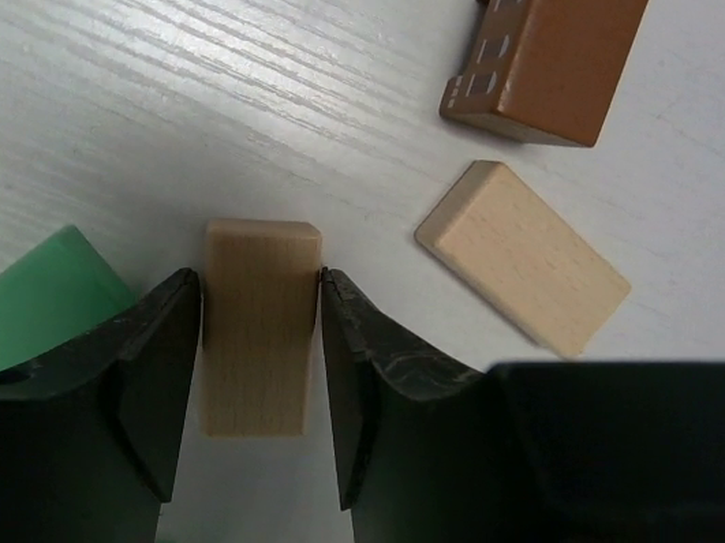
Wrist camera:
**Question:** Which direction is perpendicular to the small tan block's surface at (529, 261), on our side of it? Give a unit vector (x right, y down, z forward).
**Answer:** (0.27, 0.26, -0.93)

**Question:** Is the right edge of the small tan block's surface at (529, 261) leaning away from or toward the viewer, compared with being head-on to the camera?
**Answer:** away

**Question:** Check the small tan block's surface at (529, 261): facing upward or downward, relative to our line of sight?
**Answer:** down

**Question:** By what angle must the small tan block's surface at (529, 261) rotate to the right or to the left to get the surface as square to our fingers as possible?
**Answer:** turn it left by 10 degrees

